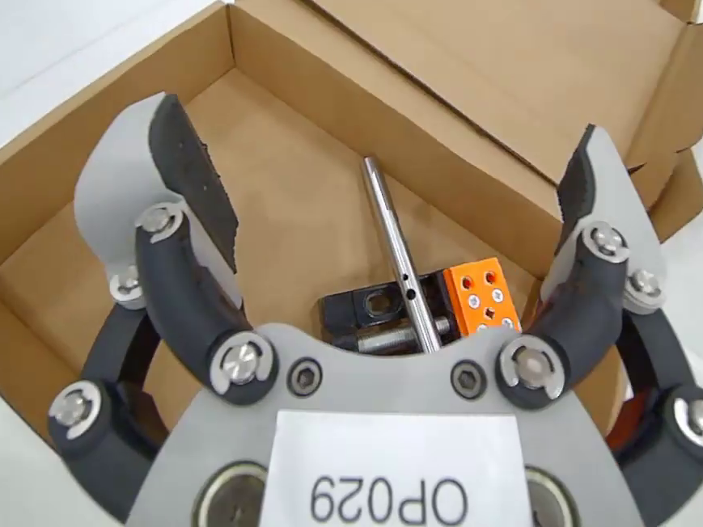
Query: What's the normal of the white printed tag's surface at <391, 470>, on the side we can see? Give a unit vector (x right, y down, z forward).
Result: (-0.07, -0.50, -0.86)
